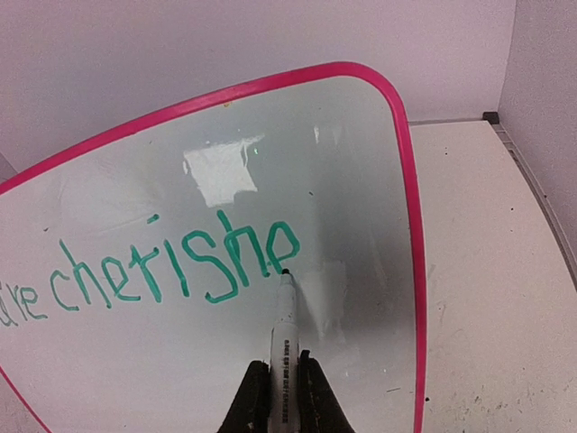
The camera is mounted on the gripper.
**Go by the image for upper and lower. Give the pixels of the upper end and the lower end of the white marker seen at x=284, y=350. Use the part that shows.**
x=286, y=269 and x=282, y=432

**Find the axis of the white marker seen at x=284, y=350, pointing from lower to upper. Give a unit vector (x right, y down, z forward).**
[0.01, -0.32, 0.95]

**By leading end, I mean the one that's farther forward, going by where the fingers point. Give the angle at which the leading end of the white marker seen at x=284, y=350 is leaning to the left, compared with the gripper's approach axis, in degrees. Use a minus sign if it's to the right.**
-1

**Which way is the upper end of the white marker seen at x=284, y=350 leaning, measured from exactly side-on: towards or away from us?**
away from us

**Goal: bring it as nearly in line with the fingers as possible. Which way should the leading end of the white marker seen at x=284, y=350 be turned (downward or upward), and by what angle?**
turn it upward by 8 deg

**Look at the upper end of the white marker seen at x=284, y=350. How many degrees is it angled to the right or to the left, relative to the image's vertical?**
to the right by 2 deg

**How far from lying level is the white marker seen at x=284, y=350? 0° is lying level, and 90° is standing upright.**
30 deg

